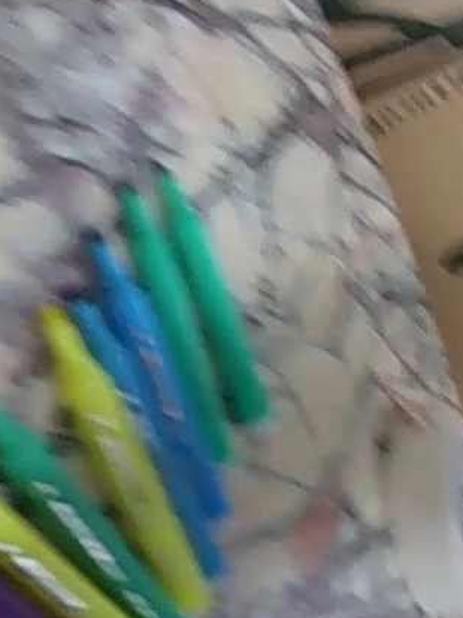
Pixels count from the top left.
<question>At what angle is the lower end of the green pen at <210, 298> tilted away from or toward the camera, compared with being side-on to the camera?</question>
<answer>1° away from the camera</answer>
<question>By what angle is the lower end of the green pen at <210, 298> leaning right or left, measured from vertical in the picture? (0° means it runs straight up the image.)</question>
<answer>20° right</answer>
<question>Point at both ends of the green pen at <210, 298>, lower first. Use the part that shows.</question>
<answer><255, 426> and <164, 170></answer>
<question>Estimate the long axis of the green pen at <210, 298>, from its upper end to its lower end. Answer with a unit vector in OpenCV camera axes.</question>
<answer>(0.33, 0.94, 0.03)</answer>
